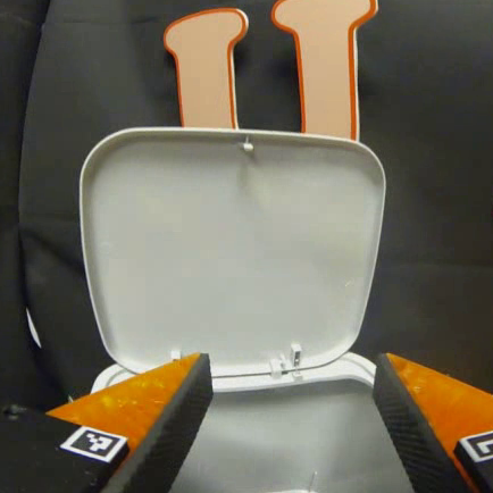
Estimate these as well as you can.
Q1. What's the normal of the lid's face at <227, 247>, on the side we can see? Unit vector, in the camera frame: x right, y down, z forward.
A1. (0.16, 0.32, -0.93)

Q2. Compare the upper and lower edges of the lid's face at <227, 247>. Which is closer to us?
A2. The upper edge.

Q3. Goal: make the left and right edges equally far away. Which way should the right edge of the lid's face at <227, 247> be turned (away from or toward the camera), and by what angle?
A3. Turn it 6 degrees toward the camera.

